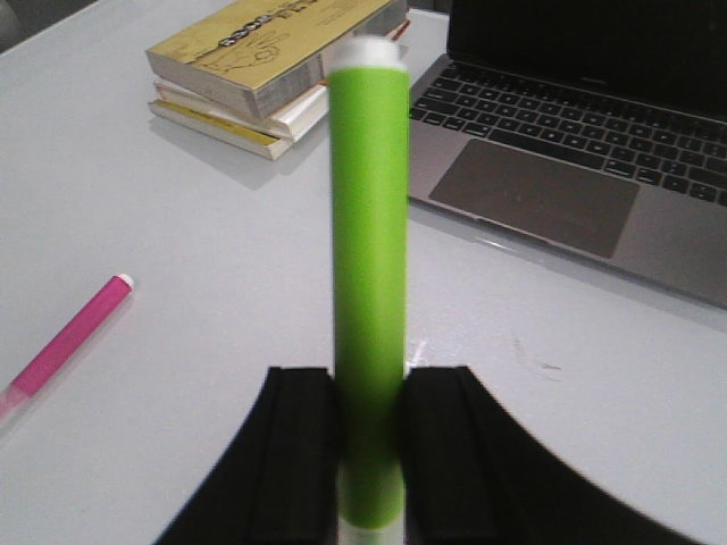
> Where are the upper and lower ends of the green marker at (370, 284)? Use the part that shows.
(372, 36) and (369, 543)
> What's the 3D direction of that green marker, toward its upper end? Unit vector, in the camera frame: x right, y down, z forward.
x=0.00, y=-0.96, z=-0.29
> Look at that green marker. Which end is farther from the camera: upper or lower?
Lower.
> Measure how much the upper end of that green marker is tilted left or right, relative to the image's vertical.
0 degrees.
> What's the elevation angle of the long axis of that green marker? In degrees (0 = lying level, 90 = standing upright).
56 degrees.
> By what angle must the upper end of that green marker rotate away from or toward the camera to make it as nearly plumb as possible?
Turn it toward the camera by 33 degrees.
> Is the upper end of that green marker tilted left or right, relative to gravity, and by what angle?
Right by 8 degrees.
